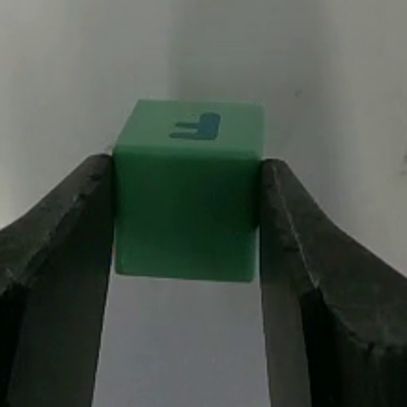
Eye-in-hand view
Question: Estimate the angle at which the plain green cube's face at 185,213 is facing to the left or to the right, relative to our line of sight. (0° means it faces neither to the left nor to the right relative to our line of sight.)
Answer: Left by 5°.

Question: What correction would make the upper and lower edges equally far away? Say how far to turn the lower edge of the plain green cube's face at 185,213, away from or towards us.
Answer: Turn it towards us by 29°.

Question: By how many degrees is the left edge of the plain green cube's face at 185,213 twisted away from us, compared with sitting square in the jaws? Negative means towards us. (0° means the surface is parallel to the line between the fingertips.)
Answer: 2

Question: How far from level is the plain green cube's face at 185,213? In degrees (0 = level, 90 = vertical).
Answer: 6°.

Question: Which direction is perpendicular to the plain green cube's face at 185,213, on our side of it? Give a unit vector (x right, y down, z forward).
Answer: [-0.05, 0.48, -0.88]

